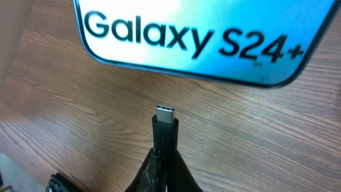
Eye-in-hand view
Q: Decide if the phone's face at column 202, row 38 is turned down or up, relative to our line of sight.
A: down
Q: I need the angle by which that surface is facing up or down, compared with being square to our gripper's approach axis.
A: 6° down
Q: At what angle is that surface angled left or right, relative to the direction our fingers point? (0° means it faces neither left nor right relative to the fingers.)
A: 8° left
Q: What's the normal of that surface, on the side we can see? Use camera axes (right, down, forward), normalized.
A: x=-0.14, y=0.51, z=-0.85
